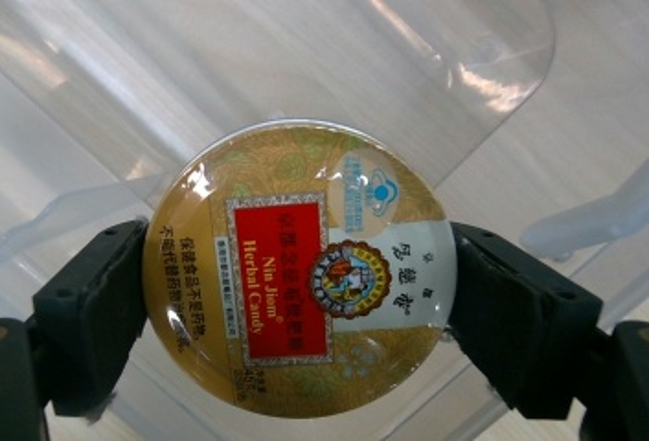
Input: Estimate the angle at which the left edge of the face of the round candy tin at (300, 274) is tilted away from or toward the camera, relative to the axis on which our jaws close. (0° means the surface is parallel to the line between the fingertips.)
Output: 3 degrees away from the camera
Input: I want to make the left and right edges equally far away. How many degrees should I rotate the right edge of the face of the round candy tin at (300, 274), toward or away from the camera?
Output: Turn it 3 degrees toward the camera
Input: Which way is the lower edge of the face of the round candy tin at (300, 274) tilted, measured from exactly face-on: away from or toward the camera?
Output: Away from the camera
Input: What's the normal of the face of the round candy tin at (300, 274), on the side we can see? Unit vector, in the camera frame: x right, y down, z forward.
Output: x=0.12, y=0.13, z=-0.98
